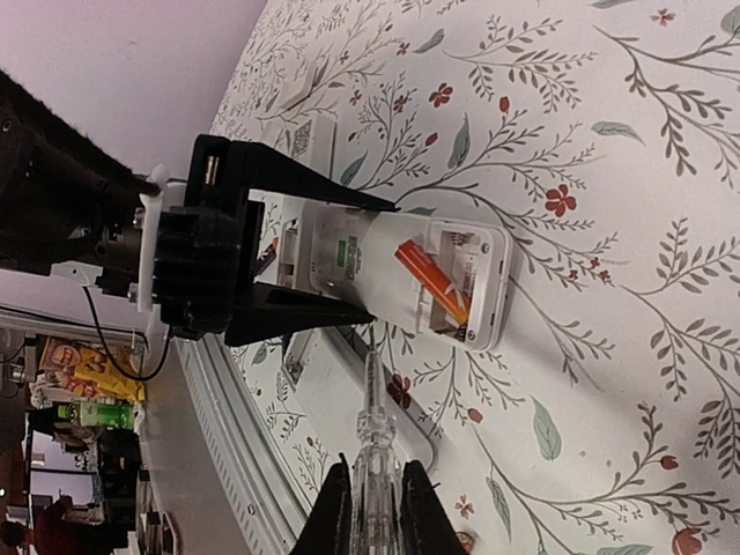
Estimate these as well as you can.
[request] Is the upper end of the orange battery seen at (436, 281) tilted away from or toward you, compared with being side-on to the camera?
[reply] Away.
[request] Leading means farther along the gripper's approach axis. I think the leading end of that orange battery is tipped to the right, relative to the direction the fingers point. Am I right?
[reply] No.
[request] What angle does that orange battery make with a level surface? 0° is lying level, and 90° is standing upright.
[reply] 24°.
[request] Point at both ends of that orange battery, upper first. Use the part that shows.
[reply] (401, 244) and (470, 319)
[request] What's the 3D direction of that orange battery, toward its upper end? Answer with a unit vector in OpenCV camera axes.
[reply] (-0.63, -0.72, 0.29)
